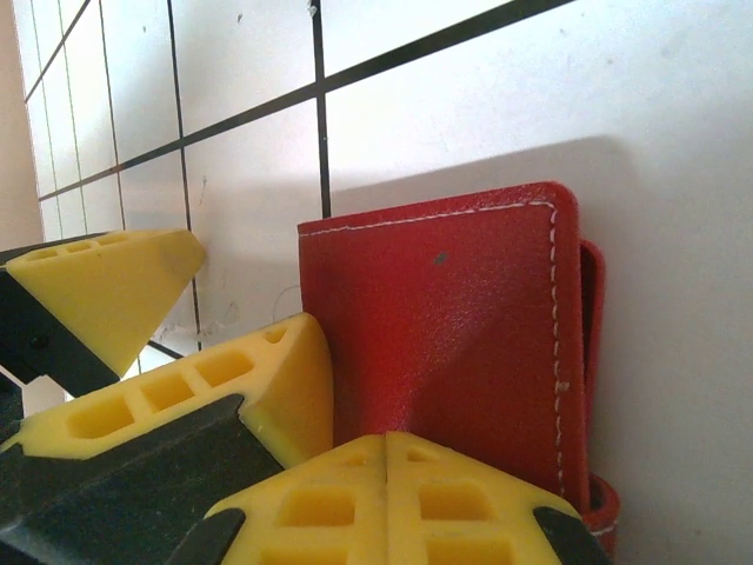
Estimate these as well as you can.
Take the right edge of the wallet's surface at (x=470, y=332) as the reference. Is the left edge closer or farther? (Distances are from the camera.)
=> Farther.
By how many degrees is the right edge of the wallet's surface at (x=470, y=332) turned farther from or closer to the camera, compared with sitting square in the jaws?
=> 47° closer.
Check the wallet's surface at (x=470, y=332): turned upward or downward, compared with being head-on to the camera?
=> Down.
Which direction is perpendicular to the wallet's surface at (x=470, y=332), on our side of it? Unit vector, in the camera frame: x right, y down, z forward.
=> x=-0.73, y=0.11, z=-0.67
